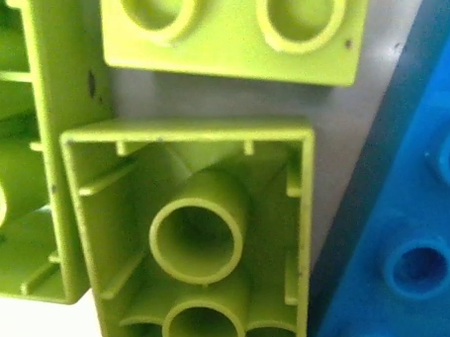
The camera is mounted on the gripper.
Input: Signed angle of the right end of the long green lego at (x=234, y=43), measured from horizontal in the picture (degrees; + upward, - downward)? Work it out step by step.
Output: Ends: right (x=360, y=52); left (x=102, y=34)
Result: -4
